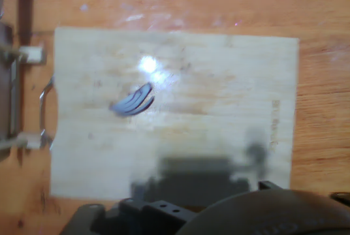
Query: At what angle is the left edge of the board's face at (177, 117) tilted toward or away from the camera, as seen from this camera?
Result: 4 degrees toward the camera
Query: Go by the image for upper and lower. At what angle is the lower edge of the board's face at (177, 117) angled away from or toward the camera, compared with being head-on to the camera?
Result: 2 degrees away from the camera
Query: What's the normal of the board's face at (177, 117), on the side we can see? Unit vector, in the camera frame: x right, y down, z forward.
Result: [0.06, 0.04, -1.00]
